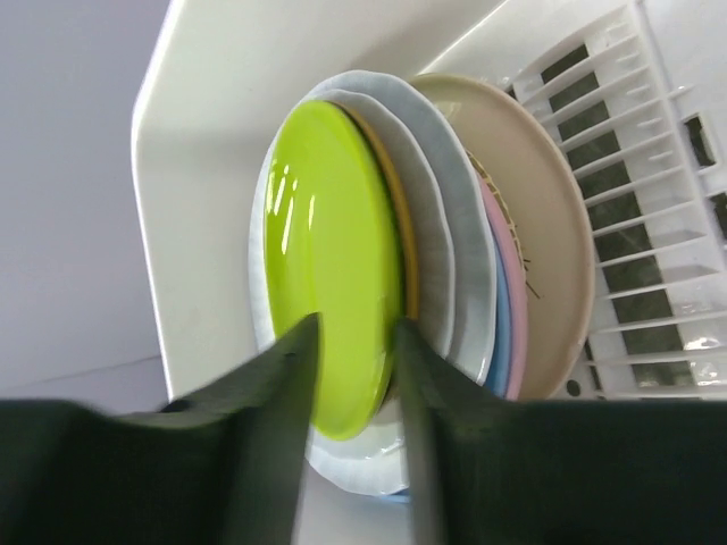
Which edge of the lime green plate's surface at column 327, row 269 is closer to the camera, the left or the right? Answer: right
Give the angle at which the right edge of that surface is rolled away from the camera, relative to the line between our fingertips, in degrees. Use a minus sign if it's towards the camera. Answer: -55
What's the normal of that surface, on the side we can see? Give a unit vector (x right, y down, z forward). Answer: (-0.84, 0.07, -0.54)
